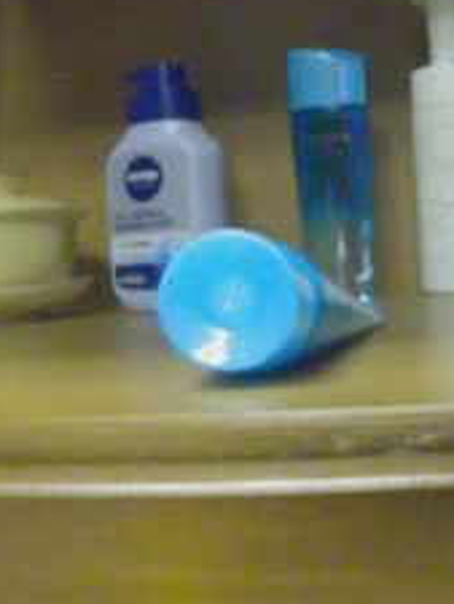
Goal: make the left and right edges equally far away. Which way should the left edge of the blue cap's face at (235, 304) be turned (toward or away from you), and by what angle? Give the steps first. Normal (right, down, forward): (-0.13, -0.05, -0.99)
Result: Turn it toward me by 7°.
